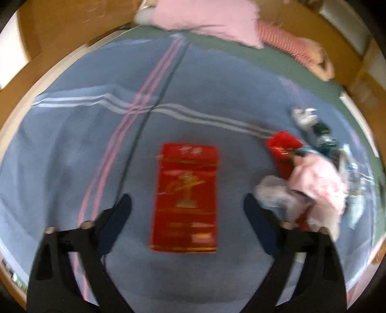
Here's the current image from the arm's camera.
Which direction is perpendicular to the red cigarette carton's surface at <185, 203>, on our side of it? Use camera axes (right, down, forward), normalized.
[0.13, -0.44, -0.89]
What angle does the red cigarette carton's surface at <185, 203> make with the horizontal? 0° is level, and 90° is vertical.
2 deg
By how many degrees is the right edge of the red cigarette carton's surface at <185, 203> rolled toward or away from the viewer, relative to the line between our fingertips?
away by 4 deg
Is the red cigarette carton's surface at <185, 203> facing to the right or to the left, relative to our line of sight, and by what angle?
right by 5 deg
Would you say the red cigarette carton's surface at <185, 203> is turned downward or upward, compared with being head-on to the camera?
up
